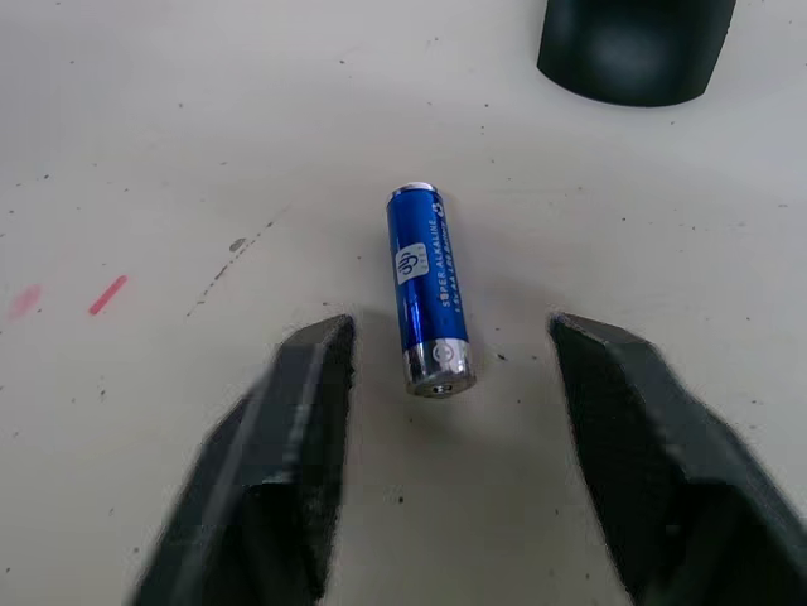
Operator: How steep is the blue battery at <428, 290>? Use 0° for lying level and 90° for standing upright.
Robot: 1°.
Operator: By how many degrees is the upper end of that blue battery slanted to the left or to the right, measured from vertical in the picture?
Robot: To the left by 9°.
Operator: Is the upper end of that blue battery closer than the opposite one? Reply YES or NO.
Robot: NO
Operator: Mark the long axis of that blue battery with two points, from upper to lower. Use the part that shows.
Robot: <410, 183> and <445, 396>
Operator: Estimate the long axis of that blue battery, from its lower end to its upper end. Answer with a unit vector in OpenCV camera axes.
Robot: [-0.12, -0.87, 0.48]
